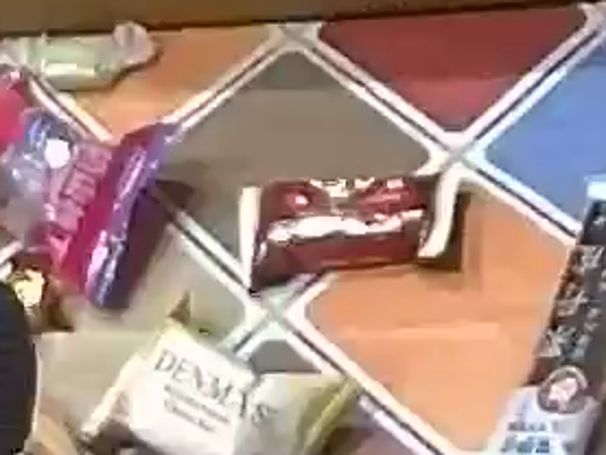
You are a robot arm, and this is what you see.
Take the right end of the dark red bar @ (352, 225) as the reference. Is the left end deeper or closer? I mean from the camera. deeper
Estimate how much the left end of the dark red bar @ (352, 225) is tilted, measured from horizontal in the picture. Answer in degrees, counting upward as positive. -3
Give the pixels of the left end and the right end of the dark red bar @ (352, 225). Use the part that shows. (240, 231) and (464, 218)
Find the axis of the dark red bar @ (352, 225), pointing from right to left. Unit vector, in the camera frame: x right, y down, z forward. x=-0.98, y=0.06, z=0.19
